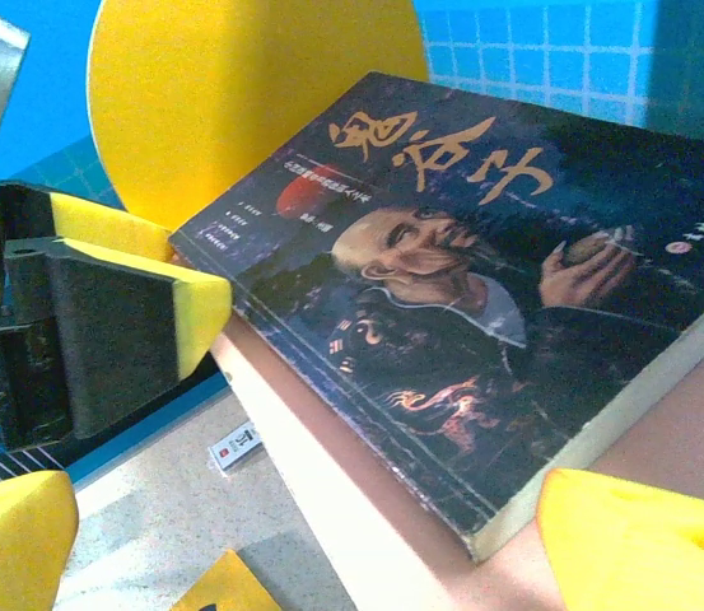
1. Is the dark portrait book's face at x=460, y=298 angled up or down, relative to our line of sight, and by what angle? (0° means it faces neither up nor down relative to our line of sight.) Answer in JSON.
{"direction": "up", "degrees": 42}
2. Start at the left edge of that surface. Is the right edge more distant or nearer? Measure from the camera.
Nearer.
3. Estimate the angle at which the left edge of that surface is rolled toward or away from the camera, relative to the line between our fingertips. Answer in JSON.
{"direction": "away", "degrees": 22}
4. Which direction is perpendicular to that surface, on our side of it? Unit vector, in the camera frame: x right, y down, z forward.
[-0.31, -0.65, -0.70]
